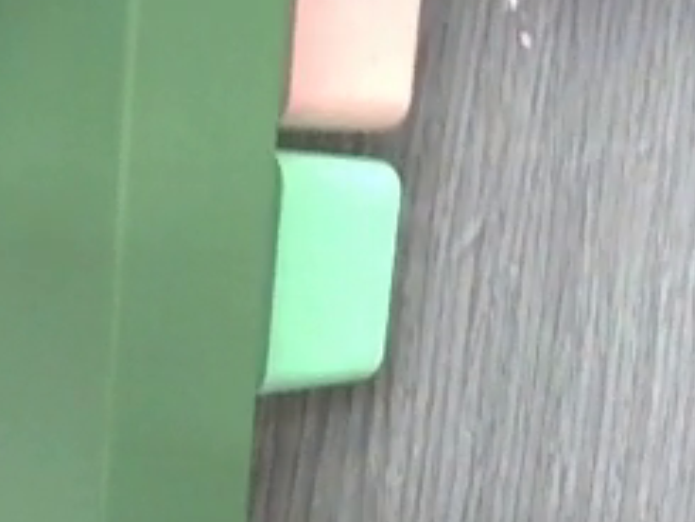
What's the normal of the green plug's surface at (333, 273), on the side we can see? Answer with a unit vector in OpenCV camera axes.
(0.87, 0.05, -0.49)
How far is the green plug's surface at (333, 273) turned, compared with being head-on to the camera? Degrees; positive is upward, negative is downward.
-6
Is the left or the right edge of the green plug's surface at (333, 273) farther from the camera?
The right edge
